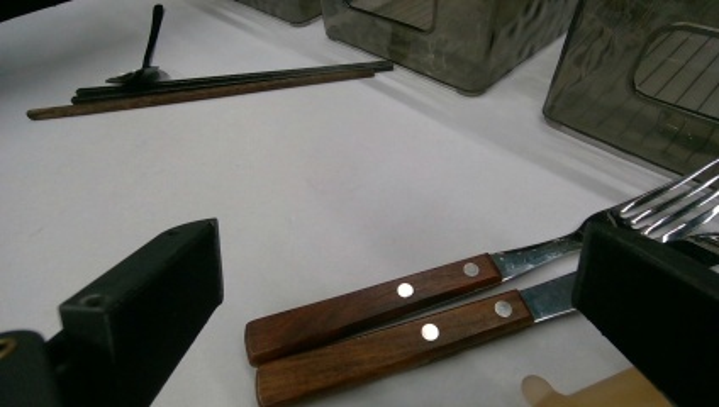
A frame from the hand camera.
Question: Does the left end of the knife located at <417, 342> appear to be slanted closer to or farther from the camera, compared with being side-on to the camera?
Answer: closer

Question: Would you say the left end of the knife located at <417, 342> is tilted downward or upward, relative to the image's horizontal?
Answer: down

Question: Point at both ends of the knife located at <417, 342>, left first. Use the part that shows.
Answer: <257, 392> and <582, 289>

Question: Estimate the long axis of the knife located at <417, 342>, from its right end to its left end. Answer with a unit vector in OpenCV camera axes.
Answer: (-0.96, 0.25, -0.13)

